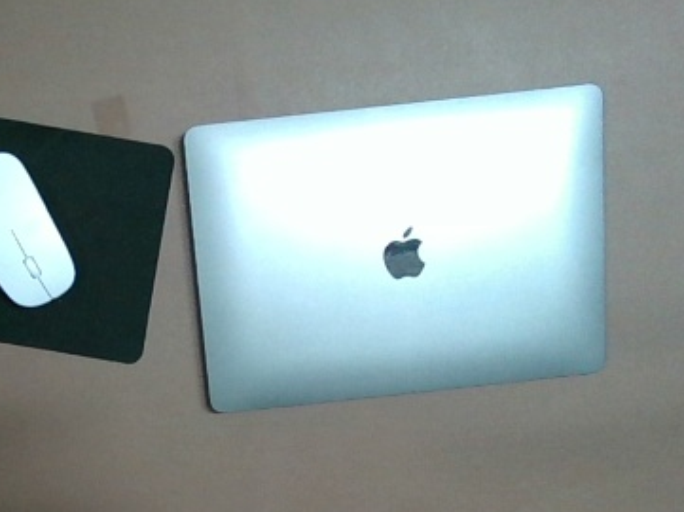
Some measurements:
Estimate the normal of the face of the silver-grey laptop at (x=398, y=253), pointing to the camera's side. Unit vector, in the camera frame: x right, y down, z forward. x=0.25, y=0.00, z=-0.97
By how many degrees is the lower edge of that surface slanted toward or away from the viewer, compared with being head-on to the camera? 0°
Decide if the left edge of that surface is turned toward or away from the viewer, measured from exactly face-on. toward
